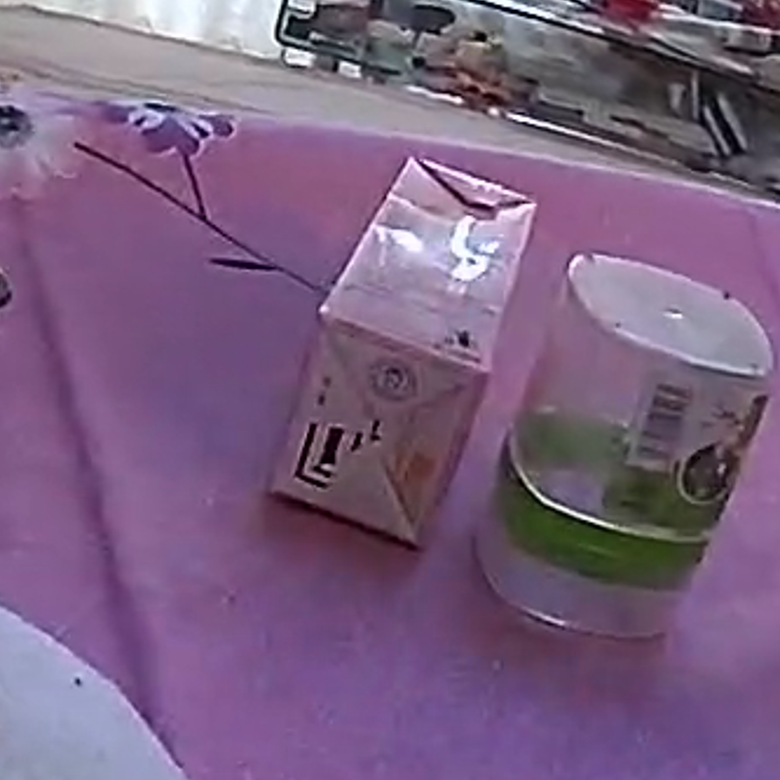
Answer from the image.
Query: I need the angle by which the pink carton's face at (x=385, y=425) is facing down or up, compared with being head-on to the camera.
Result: down by 27 degrees
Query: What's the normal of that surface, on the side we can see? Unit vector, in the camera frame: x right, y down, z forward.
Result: (-0.16, 0.43, -0.89)
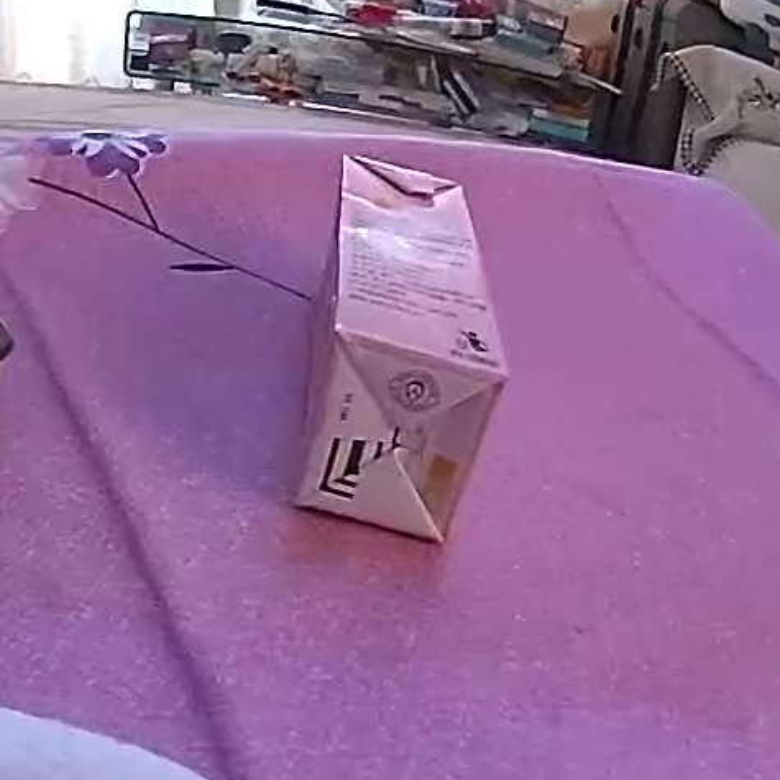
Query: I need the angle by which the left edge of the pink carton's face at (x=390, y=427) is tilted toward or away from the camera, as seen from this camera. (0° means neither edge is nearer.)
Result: 0 degrees
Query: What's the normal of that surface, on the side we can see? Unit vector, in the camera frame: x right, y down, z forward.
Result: (0.00, 0.52, -0.86)
